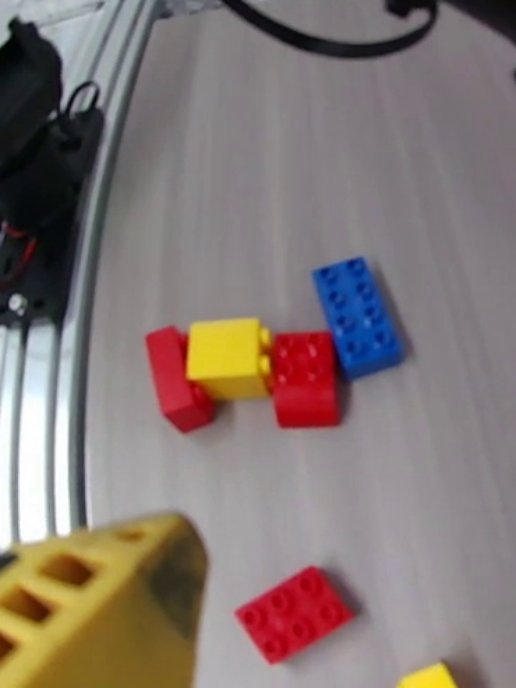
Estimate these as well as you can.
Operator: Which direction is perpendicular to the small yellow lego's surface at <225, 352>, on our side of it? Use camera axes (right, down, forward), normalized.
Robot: (-0.22, -0.43, -0.88)
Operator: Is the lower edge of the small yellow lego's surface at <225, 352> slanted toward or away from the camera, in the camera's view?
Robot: Toward.
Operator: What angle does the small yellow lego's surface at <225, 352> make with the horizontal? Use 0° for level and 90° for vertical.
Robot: 1 degree.
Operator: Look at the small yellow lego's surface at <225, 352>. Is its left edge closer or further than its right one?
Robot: Further.
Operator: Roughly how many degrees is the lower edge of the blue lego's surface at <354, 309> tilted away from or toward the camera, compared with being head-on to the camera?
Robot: Toward by 30 degrees.
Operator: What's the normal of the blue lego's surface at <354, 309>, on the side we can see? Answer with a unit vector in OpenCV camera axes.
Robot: (-0.15, -0.45, -0.88)
